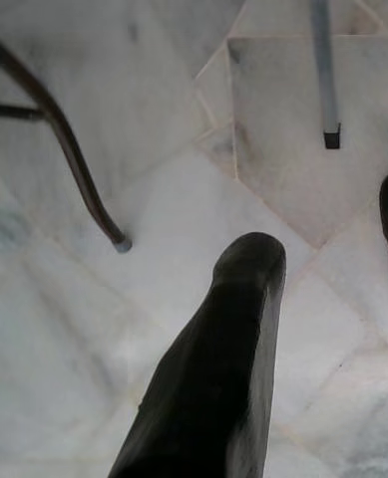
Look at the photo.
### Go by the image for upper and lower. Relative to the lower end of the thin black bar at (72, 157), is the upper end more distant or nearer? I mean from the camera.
nearer

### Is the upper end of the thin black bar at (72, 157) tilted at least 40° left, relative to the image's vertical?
no

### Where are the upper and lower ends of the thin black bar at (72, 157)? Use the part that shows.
(12, 40) and (120, 253)

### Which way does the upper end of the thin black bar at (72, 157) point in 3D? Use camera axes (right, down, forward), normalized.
(-0.23, -0.74, -0.63)

